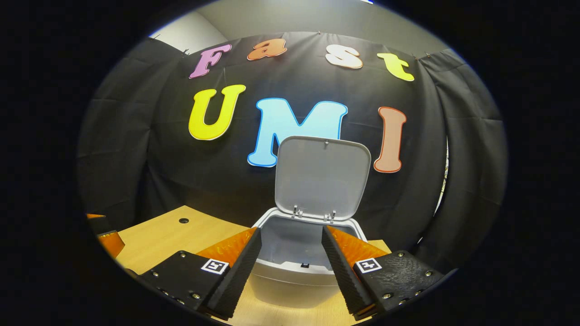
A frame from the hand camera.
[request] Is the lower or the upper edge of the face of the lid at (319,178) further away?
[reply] Lower.
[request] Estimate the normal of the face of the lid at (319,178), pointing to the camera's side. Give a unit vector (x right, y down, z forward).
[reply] x=-0.25, y=0.18, z=-0.95
